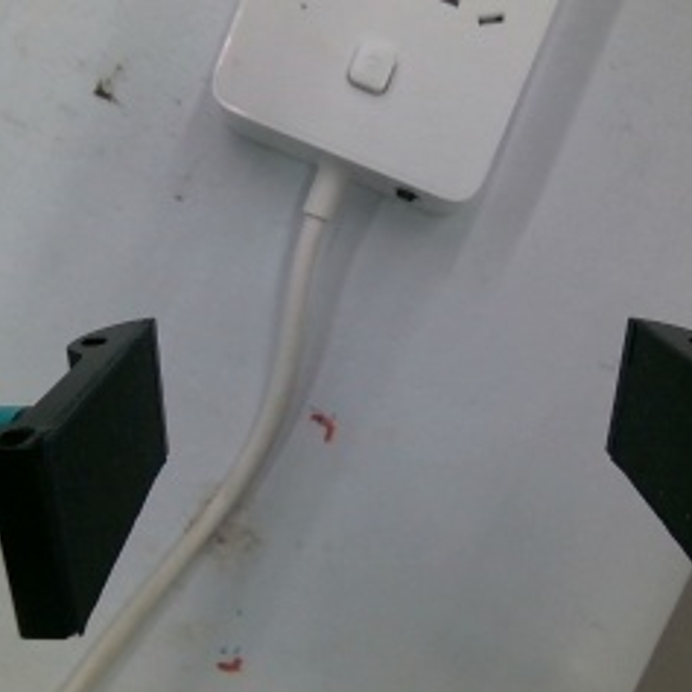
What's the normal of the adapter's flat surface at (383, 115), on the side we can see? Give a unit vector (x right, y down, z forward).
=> (0.04, 0.09, -0.99)
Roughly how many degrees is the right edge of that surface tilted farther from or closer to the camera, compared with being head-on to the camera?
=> farther from the camera by 5 degrees
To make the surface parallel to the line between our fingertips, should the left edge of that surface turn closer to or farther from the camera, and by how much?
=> turn it farther from the camera by 1 degree
